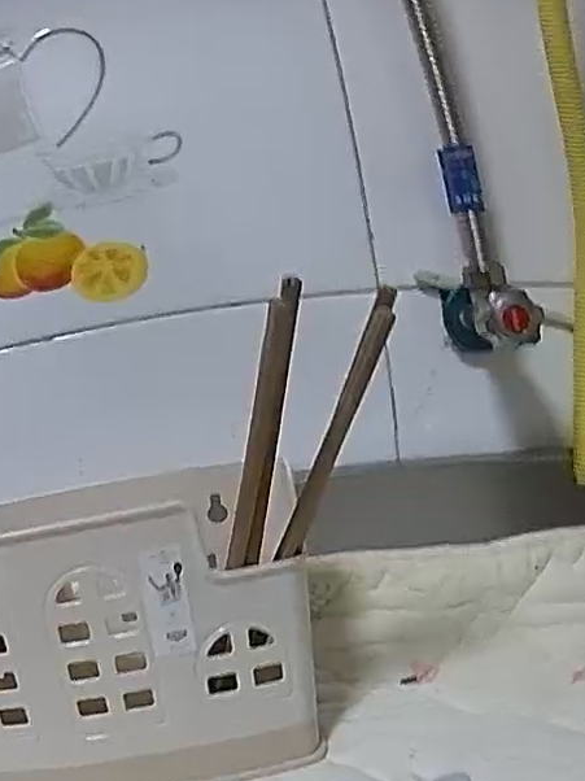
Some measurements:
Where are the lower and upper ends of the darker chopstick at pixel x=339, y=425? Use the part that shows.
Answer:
x=284, y=563 and x=393, y=288
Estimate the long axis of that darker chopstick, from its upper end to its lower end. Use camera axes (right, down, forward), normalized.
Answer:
(-0.30, 0.85, 0.43)
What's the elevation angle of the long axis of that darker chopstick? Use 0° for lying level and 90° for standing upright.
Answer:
59°
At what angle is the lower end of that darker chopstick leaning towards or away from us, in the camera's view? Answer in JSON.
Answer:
{"direction": "away", "degrees": 27}
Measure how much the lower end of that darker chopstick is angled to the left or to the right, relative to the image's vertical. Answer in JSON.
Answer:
{"direction": "left", "degrees": 22}
